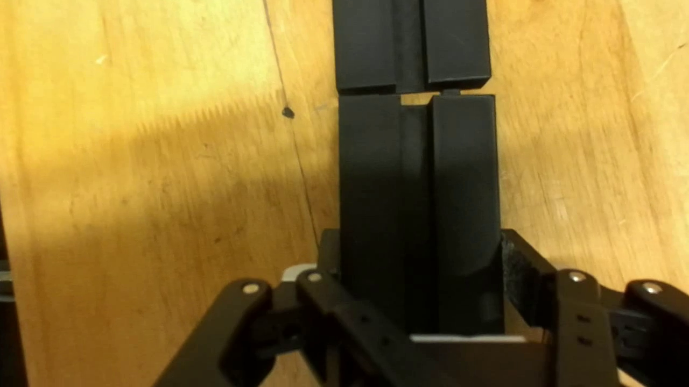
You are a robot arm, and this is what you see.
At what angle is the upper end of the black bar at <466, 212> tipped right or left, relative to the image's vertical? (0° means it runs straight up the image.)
left by 1°
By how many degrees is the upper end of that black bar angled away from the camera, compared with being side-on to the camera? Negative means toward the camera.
1
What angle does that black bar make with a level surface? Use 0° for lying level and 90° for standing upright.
1°
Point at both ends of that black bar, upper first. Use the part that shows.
<464, 93> and <469, 334>
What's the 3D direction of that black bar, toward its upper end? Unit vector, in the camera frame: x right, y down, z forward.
(0.00, -1.00, 0.06)
